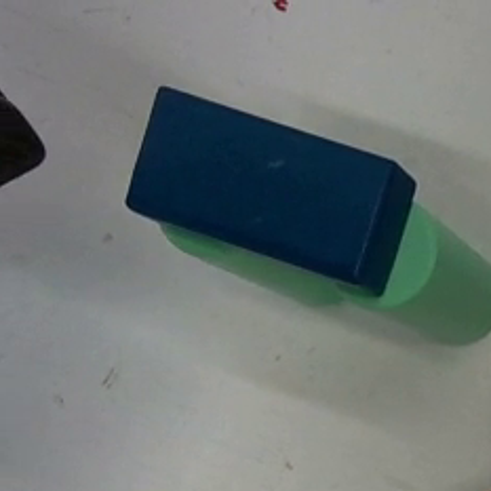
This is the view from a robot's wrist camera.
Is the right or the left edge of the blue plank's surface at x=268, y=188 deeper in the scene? The left edge.
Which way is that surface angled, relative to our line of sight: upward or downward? Upward.
